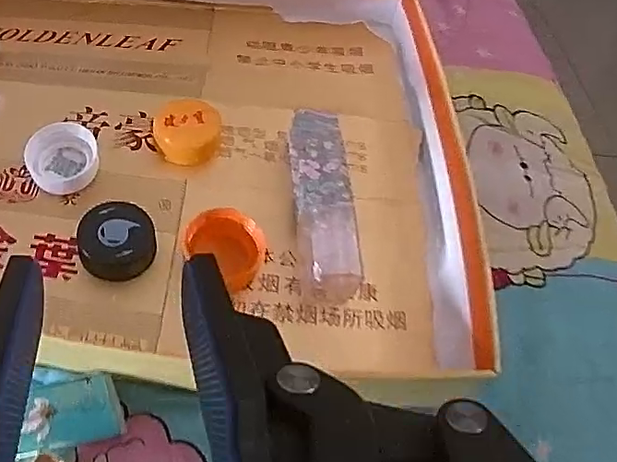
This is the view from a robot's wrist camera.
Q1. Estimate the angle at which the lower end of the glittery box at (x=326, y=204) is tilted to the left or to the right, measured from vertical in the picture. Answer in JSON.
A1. {"direction": "right", "degrees": 8}

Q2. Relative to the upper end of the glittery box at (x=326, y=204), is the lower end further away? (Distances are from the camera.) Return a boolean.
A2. false

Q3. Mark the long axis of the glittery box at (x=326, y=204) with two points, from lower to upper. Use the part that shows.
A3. (x=337, y=302) and (x=310, y=108)

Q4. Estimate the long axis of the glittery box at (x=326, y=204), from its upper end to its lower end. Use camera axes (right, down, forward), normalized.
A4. x=0.10, y=0.85, z=-0.51

